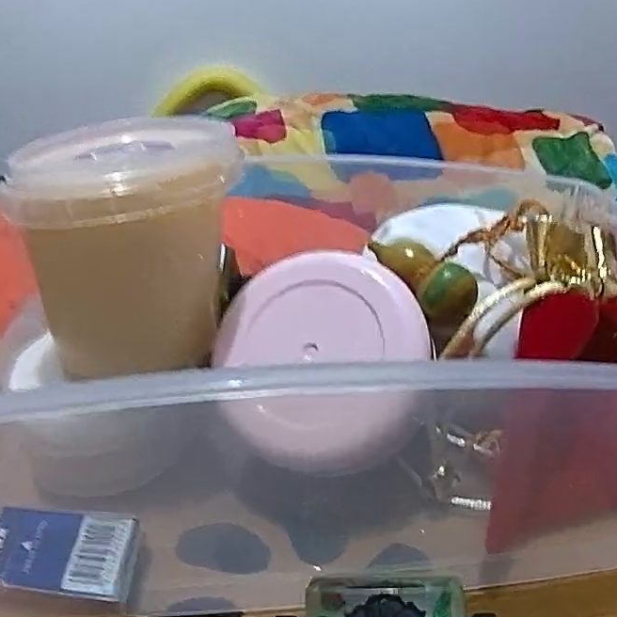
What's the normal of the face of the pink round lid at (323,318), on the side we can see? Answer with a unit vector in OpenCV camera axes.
x=-0.27, y=-0.36, z=-0.89
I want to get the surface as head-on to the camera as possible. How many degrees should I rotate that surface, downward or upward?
Turn it 21° down
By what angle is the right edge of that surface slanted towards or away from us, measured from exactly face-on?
15° towards
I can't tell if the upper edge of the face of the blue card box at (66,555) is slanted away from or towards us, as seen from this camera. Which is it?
Towards
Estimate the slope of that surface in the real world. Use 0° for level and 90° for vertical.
86°
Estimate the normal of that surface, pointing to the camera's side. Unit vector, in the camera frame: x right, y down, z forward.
x=0.09, y=0.53, z=-0.84
